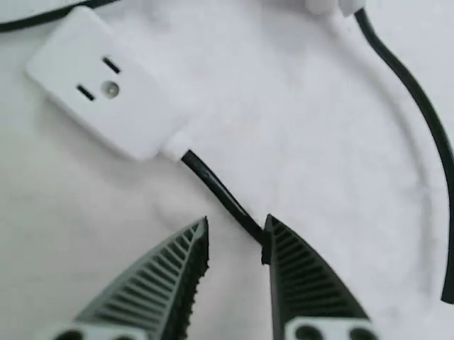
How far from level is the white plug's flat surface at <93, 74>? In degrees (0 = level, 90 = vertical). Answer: 4°.
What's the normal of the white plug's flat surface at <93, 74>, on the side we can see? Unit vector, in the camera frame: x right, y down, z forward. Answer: x=0.10, y=0.11, z=-0.99
